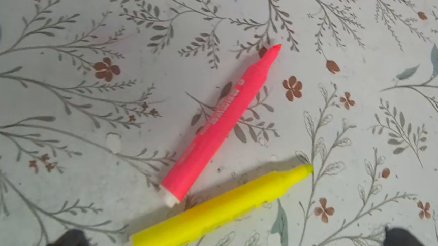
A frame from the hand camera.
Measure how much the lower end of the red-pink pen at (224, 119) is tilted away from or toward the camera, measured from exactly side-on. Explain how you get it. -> Ends: lower (164, 201); upper (278, 44)
Axis, upper to lower (right, down, forward): (-0.60, 0.76, -0.25)
Result: toward the camera by 16 degrees
